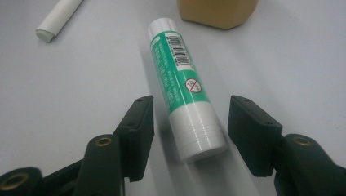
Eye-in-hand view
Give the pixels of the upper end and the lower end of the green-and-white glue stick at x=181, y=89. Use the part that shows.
x=160, y=18 and x=203, y=158
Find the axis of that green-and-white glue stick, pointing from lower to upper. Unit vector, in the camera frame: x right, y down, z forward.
[-0.24, -0.88, 0.42]
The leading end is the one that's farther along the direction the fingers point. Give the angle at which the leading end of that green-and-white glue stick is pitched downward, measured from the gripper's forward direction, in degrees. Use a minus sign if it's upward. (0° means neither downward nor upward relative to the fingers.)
-47
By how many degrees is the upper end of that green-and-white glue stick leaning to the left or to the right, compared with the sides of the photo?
17 degrees to the left
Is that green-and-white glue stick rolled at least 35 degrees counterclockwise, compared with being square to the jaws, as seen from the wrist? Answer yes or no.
No
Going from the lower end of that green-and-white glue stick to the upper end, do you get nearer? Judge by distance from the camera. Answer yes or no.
No
